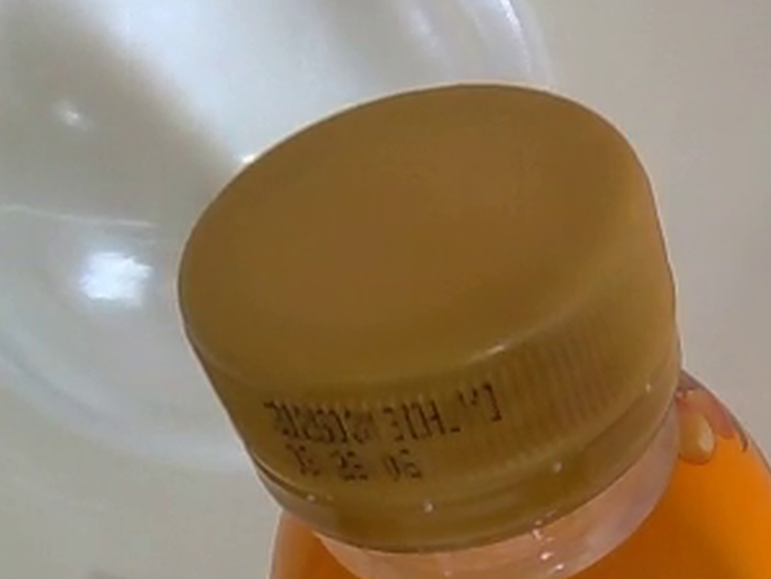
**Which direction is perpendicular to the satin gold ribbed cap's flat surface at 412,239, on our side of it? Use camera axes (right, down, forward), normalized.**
x=-0.29, y=-0.75, z=-0.59

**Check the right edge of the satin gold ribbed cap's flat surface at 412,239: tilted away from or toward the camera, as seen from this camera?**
toward

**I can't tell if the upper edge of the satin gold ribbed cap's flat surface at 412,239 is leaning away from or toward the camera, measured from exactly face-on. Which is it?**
away

